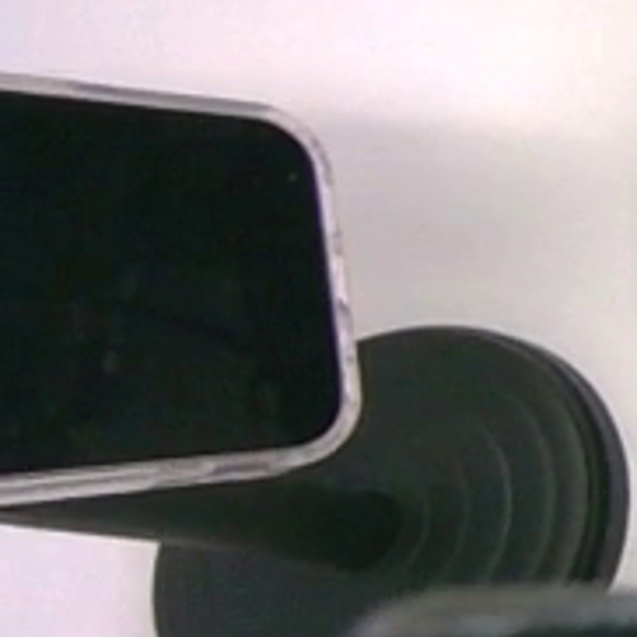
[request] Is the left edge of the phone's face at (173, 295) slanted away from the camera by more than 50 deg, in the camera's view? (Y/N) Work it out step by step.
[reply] Normal (right, down, forward): [0.57, -0.23, -0.79]
Result: N
